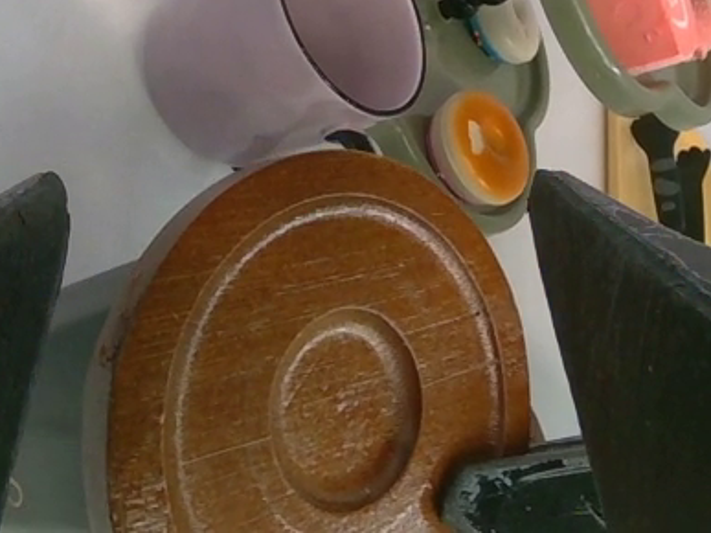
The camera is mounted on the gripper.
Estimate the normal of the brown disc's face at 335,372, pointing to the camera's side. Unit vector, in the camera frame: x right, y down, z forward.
[0.55, -0.05, -0.84]
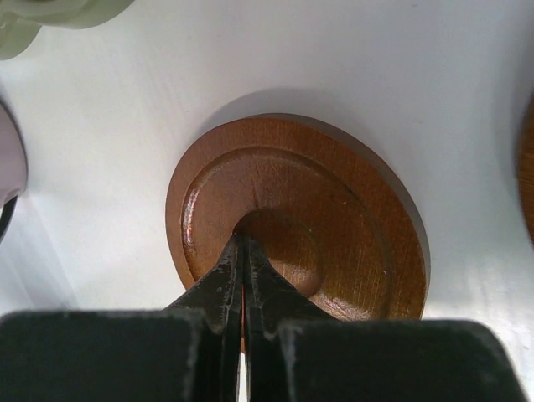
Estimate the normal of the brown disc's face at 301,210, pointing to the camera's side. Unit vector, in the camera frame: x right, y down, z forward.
[-0.50, 0.27, -0.82]
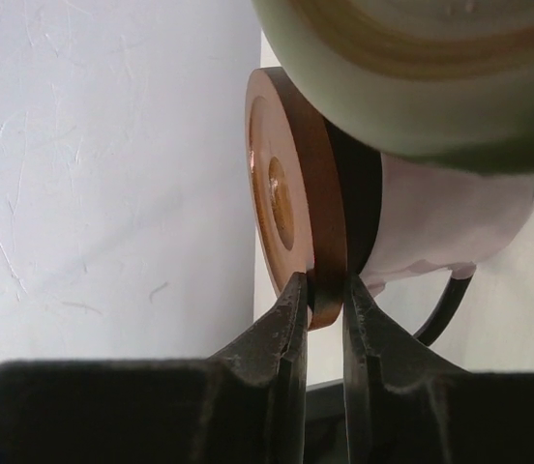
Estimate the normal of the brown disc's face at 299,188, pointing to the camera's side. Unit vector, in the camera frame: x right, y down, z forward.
[-0.97, 0.19, -0.16]
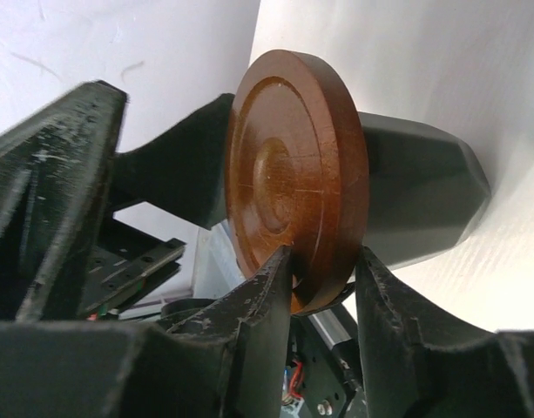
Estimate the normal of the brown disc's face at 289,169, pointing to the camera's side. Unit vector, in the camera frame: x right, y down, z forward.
[-0.90, 0.08, -0.42]
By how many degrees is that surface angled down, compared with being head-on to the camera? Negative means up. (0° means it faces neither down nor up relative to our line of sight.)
3
